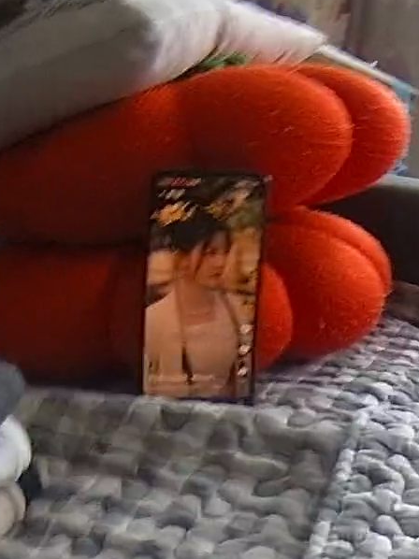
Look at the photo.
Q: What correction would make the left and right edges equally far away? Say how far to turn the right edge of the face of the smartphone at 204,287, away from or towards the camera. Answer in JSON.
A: {"turn": "towards", "degrees": 2}
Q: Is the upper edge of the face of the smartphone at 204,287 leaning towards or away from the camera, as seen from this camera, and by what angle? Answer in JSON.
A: {"direction": "none", "degrees": 0}
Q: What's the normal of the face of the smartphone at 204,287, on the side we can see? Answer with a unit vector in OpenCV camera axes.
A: x=0.04, y=0.00, z=-1.00
